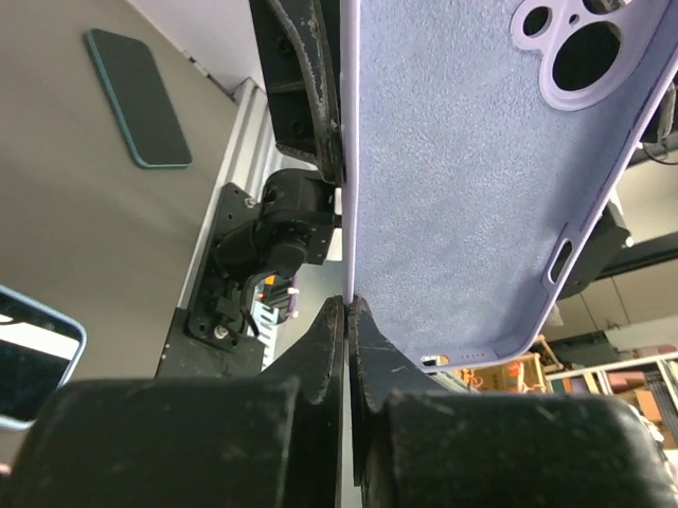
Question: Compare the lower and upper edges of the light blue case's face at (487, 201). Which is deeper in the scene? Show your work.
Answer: Normal (right, down, forward): [0.06, 0.64, -0.77]
Result: the lower edge

